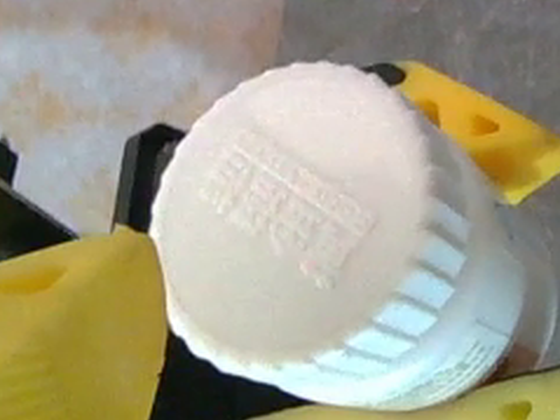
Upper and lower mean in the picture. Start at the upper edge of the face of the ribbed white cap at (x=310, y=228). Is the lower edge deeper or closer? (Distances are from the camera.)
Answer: Closer.
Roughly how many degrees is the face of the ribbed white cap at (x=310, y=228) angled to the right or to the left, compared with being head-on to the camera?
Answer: To the left by 26°.
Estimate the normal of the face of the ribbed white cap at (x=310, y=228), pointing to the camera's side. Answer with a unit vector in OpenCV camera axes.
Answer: (-0.45, -0.24, -0.86)
